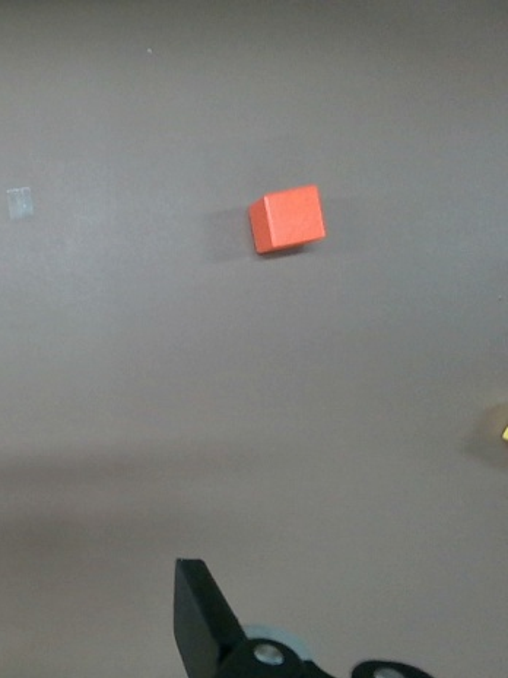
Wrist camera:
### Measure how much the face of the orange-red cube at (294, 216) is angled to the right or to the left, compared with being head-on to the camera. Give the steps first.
Normal (right, down, forward): (0.29, 0.04, -0.96)
Result: 20 deg right.

